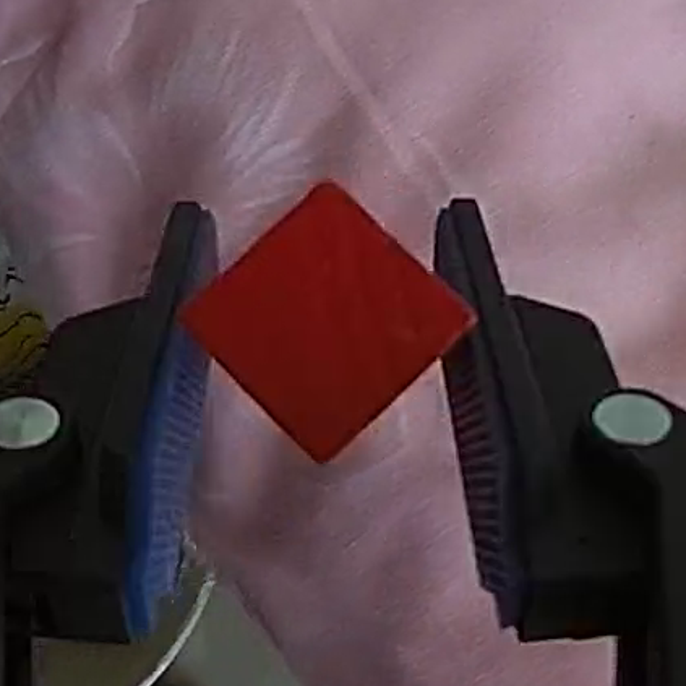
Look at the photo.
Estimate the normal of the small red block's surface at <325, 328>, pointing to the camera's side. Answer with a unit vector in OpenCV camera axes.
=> [-0.06, -0.02, -1.00]
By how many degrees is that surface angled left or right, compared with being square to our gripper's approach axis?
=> 6 degrees left
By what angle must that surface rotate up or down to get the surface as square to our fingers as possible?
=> turn it 36 degrees down
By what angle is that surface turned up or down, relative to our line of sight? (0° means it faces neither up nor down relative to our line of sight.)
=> 2 degrees up
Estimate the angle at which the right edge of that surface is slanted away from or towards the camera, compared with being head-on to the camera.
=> 4 degrees towards
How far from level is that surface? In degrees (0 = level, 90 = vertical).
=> 16 degrees
